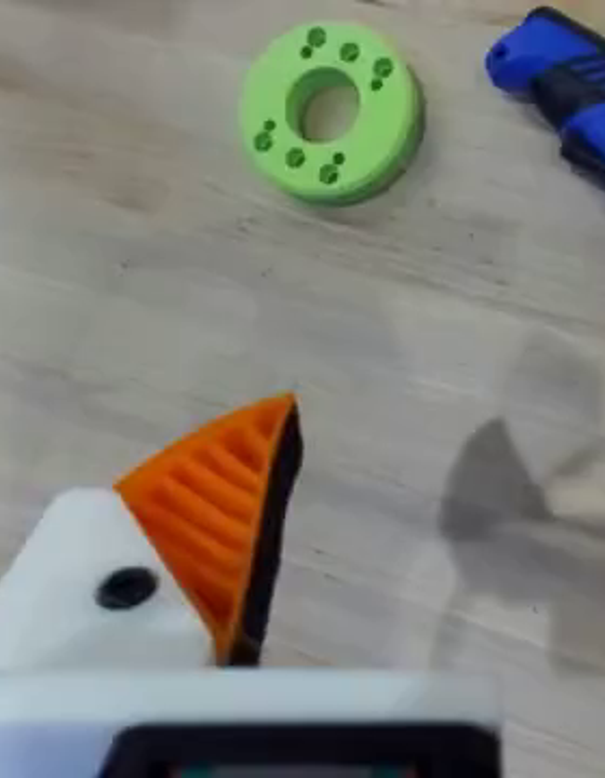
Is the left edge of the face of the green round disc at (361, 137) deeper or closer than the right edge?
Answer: Deeper
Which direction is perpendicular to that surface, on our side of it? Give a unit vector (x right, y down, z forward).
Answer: x=-0.37, y=-0.06, z=-0.93
